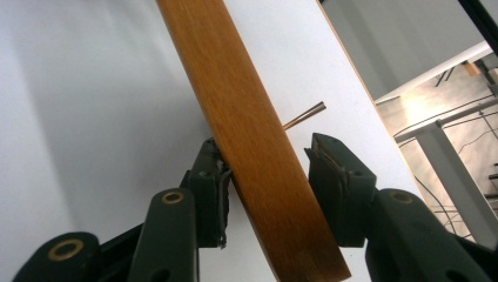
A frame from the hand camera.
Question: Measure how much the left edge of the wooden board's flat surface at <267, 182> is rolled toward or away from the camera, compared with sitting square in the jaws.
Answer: toward the camera by 2°

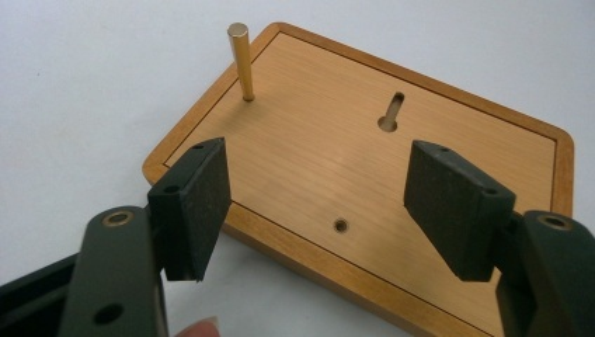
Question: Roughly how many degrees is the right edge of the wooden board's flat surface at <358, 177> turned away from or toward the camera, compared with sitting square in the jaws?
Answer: away from the camera by 3°

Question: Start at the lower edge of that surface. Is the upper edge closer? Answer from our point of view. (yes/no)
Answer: no

